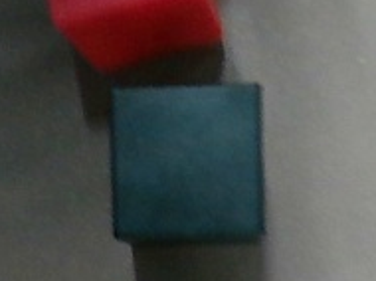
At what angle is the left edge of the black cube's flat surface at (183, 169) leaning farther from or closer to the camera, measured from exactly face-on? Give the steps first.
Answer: Normal (right, down, forward): (-0.09, -0.15, -0.98)
Result: 5 degrees farther
